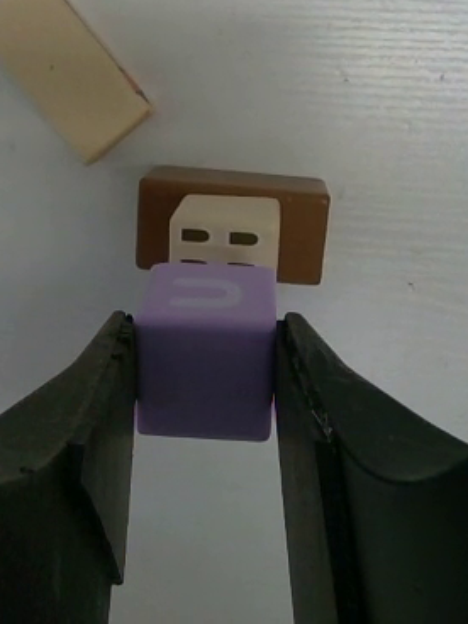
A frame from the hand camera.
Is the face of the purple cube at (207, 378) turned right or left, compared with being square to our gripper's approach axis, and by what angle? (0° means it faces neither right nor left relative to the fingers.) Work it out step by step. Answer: Normal (right, down, forward): (-0.03, 0.46, -0.89)
Fingers: (-0.03, -0.83, 0.56)
Result: 4° left
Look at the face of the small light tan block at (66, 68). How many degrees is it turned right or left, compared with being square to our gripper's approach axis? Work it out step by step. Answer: Normal (right, down, forward): (-0.05, 0.34, -0.94)
Fingers: (-0.03, -0.83, 0.56)
Result: 6° left
